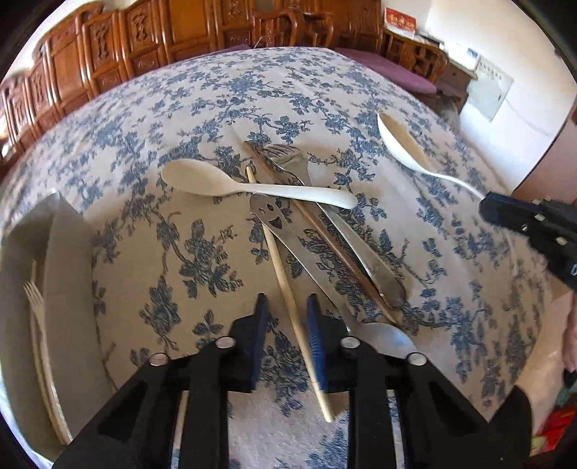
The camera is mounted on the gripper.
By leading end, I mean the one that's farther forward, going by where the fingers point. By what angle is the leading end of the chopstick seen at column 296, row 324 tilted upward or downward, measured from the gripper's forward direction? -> 48° upward
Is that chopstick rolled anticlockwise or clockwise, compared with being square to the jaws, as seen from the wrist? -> anticlockwise
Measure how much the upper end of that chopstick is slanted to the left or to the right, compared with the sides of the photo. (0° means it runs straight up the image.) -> 18° to the left
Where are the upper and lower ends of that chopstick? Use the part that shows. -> column 265, row 224 and column 330, row 422
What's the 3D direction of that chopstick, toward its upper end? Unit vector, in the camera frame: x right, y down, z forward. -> (-0.30, -0.84, 0.46)
